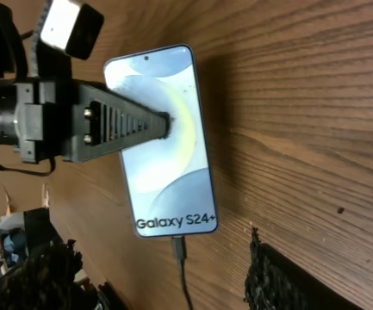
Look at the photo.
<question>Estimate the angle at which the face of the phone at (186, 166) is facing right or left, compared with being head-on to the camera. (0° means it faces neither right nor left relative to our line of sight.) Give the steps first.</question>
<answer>Normal (right, down, forward): (-0.15, 0.15, -0.98)
Result: 9° left</answer>
